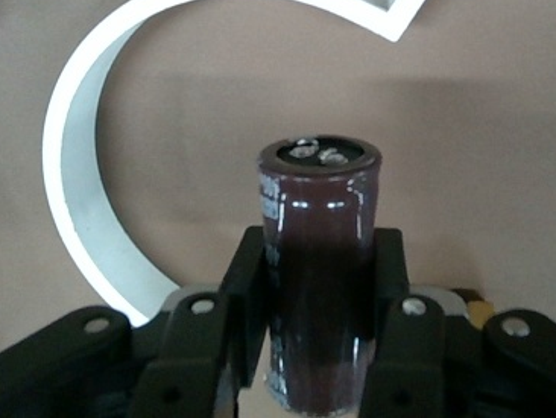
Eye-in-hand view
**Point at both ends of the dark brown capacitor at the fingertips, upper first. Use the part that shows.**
<314, 136> and <324, 415>

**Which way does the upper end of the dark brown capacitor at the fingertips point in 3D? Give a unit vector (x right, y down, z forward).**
(-0.06, -0.92, -0.39)

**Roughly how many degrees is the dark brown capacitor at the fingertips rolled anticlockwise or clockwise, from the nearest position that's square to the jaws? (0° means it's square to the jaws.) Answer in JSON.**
{"direction": "none", "degrees": 0}

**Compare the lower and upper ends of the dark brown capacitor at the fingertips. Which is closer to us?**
upper

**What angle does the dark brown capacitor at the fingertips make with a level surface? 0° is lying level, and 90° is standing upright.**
9 degrees

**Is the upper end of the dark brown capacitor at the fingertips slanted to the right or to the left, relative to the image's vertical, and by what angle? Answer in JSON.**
{"direction": "left", "degrees": 2}

